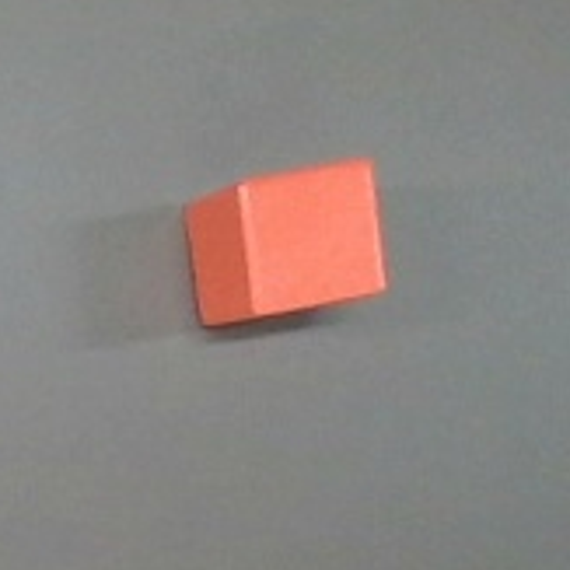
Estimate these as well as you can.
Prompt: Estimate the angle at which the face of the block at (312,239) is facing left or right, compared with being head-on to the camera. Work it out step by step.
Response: Normal (right, down, forward): (0.41, -0.06, -0.91)
Result: right by 25 degrees

